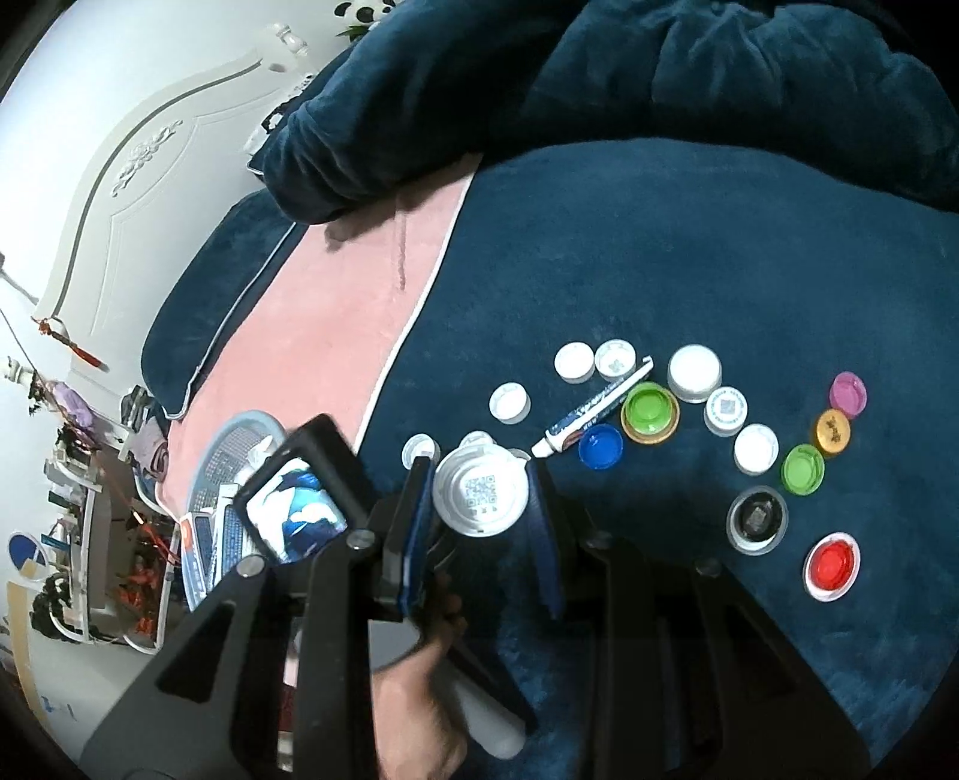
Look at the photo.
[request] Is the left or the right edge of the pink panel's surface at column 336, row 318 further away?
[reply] left
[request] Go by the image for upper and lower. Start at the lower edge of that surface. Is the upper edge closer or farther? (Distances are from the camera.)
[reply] farther
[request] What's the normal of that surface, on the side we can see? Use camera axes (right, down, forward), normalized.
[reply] [-0.42, -0.44, -0.80]
